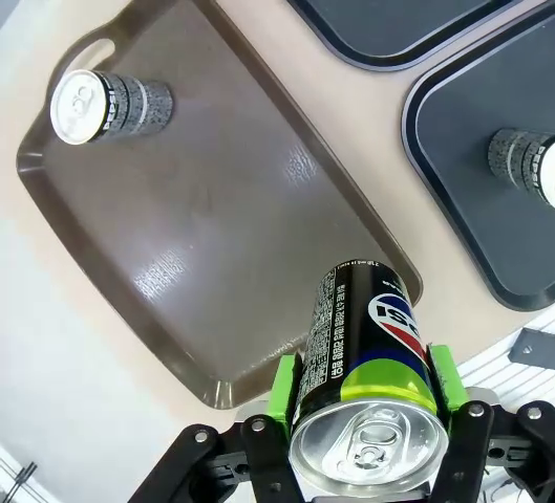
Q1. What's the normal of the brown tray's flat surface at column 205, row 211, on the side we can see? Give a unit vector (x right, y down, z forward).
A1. x=-0.17, y=0.36, z=-0.92

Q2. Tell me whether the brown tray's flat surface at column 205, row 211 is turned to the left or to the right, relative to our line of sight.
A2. Left

